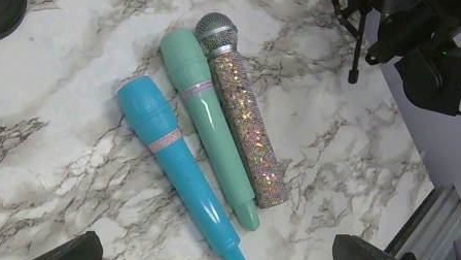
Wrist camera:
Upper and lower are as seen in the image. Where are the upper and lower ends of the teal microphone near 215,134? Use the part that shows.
171,31 and 255,229
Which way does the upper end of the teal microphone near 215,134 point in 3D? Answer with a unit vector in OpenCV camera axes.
[-0.39, -0.92, -0.04]
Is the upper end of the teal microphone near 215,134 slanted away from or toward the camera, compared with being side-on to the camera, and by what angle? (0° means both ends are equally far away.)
Toward the camera by 2 degrees.
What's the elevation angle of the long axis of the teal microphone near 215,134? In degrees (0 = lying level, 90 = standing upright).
4 degrees.
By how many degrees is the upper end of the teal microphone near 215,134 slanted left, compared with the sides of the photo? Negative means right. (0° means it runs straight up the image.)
23
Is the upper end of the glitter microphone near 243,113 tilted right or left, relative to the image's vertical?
Left.
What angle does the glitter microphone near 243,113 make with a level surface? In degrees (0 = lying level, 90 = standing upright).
3 degrees.
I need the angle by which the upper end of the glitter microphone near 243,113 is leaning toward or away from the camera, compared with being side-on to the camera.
Away from the camera by 3 degrees.
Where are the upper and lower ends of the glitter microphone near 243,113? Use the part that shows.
208,14 and 276,204
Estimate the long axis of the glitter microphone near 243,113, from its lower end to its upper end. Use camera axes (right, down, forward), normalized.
[-0.34, -0.94, 0.02]
